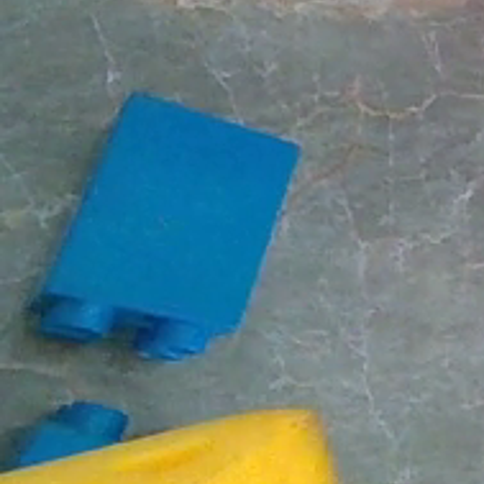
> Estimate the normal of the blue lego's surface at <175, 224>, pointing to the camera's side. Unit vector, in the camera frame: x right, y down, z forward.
x=0.22, y=-0.14, z=-0.97
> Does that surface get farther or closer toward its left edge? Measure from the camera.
closer
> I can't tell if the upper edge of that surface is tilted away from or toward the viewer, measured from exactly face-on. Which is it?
away
